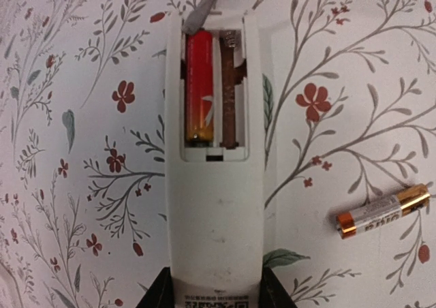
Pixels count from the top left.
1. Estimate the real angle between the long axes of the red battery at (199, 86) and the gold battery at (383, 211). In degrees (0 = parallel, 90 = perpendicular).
73°
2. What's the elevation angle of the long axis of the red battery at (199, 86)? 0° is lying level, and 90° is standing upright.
0°
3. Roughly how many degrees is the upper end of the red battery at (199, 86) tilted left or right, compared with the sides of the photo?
0°
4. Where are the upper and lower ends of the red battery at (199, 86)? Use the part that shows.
(199, 30) and (200, 142)
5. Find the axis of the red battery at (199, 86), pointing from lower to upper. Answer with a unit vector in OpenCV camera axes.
[-0.02, -1.00, 0.00]
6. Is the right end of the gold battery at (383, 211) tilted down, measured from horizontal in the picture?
No
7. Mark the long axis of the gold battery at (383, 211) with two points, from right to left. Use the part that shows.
(428, 191) and (337, 229)
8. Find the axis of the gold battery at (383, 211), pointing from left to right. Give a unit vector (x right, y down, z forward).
[0.92, -0.32, -0.24]
